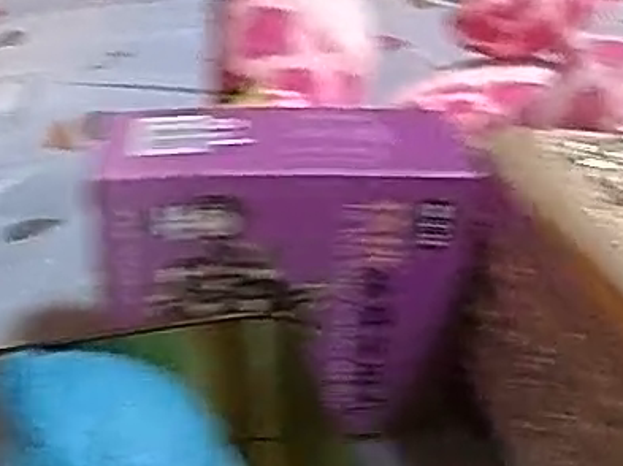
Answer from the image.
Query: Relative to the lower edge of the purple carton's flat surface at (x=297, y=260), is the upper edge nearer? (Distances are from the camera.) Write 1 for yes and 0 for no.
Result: 1
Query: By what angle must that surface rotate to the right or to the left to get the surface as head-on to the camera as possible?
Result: turn it 6° to the left
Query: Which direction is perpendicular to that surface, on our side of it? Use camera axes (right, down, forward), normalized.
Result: [0.10, 0.41, -0.91]
